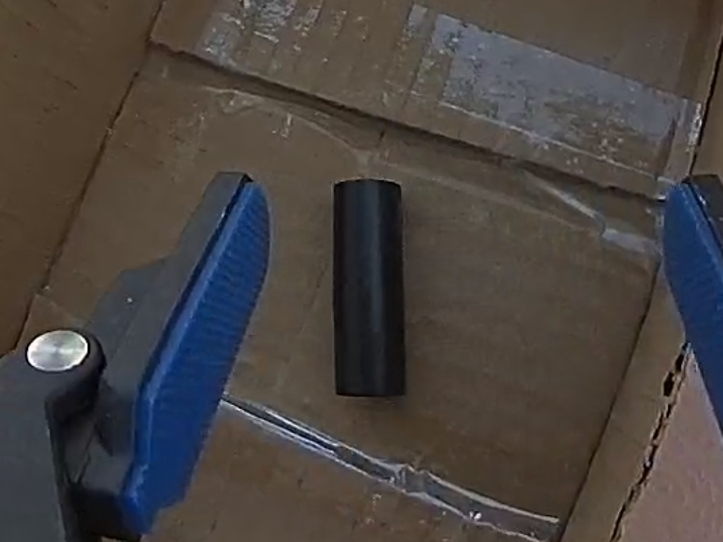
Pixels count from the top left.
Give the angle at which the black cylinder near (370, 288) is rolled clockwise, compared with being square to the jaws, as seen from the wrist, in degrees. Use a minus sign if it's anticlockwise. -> -2
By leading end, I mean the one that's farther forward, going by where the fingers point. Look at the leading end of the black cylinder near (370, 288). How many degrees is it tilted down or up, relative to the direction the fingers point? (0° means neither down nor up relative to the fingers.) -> 48 degrees up
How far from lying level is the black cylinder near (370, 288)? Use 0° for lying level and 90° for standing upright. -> 0 degrees
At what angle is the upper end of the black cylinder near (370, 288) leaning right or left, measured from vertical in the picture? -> 0 degrees
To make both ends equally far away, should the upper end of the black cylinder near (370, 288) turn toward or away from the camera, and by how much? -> Turn it 6 degrees toward the camera
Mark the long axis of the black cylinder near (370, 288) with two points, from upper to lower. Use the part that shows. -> (370, 178) and (371, 399)
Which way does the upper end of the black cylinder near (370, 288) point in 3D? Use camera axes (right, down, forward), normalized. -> [0.01, -0.99, 0.12]
